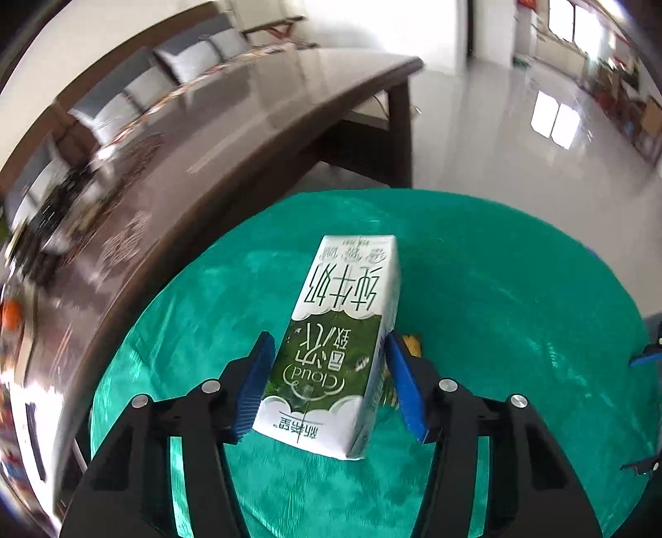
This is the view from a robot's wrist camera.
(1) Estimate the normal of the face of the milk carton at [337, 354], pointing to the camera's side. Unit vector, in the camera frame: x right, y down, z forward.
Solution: (-0.26, -0.55, -0.79)
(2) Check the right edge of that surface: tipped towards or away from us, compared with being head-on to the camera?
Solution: towards us
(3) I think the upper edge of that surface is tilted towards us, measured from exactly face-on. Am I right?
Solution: no
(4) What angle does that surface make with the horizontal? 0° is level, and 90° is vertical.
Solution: 8 deg
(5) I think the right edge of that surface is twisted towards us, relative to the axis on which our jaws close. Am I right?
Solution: yes
